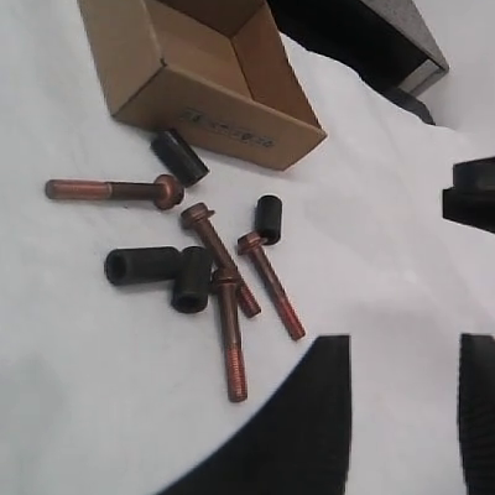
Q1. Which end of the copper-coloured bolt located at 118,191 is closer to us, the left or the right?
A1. the left end

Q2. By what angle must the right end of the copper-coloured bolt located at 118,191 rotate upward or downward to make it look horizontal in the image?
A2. turn it upward by 1 degree

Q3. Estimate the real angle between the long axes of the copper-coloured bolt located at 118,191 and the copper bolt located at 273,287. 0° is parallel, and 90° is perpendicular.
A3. 81 degrees

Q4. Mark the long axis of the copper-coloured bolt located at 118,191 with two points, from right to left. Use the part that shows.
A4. 183,193 and 46,189

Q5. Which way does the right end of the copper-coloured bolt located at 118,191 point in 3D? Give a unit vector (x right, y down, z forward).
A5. x=0.66, y=-0.06, z=0.75

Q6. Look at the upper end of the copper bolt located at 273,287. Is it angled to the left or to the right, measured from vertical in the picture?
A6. to the left

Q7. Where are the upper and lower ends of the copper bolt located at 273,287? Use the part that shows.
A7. 246,235 and 300,338

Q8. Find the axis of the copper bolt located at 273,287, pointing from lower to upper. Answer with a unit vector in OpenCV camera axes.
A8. x=-0.45, y=-0.89, z=0.12

